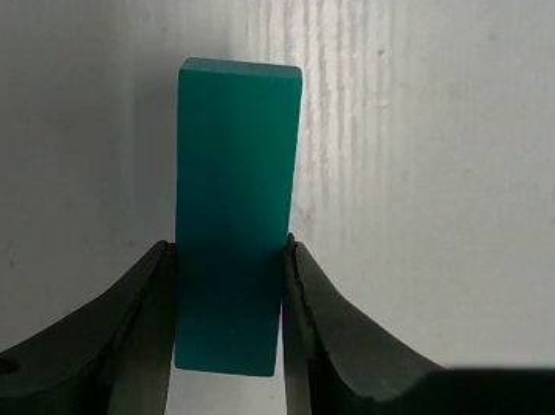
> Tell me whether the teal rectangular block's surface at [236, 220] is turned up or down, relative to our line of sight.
Down
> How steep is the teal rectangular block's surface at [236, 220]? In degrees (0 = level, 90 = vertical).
7°
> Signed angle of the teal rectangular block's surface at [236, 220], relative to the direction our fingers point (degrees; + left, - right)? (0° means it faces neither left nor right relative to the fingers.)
-1
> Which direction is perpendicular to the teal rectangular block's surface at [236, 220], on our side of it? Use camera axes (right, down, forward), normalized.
x=0.04, y=0.36, z=-0.93
